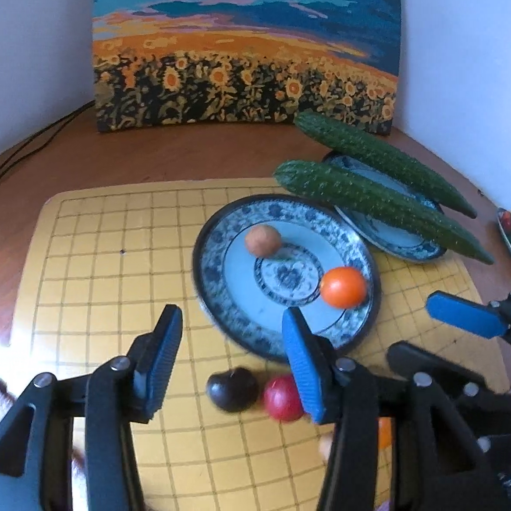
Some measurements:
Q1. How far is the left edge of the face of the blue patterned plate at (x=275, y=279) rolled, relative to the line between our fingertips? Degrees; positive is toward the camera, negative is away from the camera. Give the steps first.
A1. Normal (right, down, forward): x=0.19, y=-0.56, z=-0.81
Line between the fingertips: x=0.99, y=0.00, z=0.11
Result: 6

